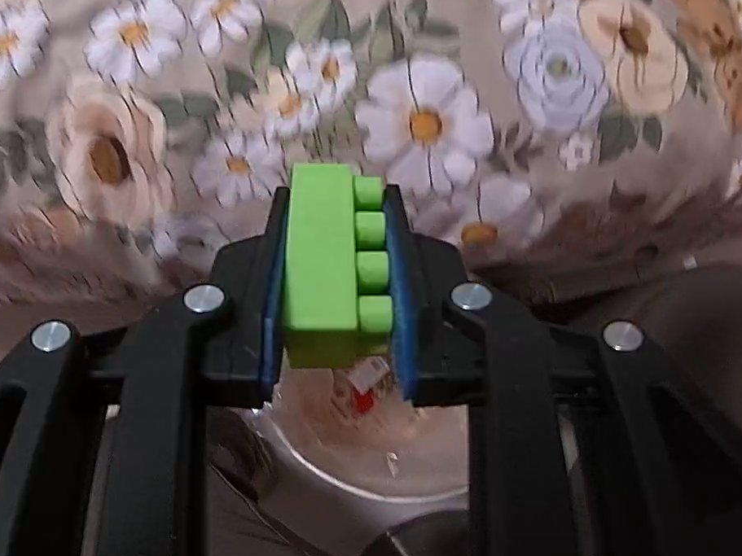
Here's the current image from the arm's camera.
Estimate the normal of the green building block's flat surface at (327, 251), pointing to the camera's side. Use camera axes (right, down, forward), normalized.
x=0.05, y=-0.51, z=-0.86
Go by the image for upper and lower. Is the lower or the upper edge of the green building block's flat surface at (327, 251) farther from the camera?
Upper
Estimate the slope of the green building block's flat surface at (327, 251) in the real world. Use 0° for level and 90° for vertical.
15 degrees
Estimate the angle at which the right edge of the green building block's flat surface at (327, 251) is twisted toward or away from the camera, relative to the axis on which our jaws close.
Toward by 1 degree
